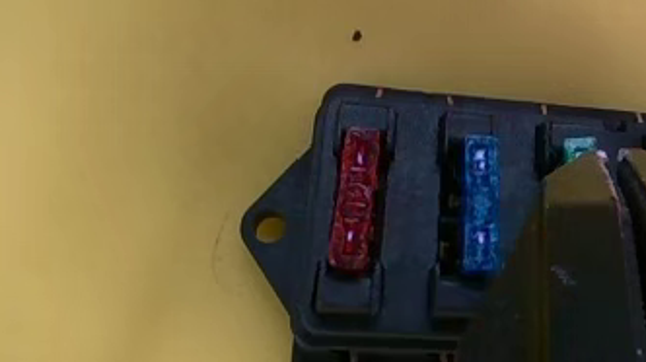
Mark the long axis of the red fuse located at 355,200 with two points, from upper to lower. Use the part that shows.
365,128 and 345,274

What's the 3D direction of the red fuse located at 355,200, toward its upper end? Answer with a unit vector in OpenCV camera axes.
x=0.13, y=-0.96, z=0.24

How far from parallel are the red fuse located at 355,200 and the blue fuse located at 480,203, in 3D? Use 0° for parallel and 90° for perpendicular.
5 degrees

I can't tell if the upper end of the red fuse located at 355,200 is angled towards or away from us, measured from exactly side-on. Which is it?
away

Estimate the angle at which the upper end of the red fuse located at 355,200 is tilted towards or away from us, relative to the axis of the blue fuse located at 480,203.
towards by 4 degrees

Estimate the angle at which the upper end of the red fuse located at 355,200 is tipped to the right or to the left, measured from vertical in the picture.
right by 8 degrees

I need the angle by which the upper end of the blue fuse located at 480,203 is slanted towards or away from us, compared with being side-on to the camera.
away by 16 degrees

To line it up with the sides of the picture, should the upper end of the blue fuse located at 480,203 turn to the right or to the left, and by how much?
0 degrees

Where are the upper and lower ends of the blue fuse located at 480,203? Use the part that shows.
481,135 and 480,273

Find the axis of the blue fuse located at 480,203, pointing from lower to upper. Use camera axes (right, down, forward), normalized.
x=0.07, y=-0.95, z=0.30

